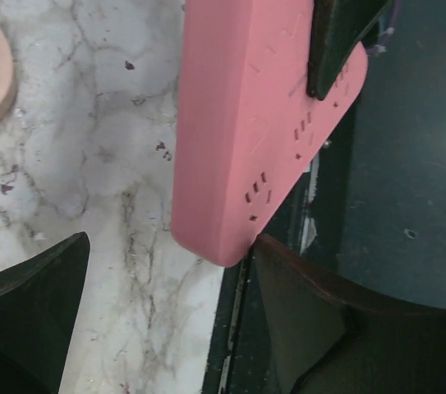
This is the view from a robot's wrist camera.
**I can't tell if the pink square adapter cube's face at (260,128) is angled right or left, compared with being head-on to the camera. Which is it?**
right

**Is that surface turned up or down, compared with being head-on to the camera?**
down

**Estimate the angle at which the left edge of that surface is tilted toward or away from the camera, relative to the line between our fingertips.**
44° toward

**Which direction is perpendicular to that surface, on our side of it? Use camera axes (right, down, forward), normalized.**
[0.77, 0.32, -0.55]

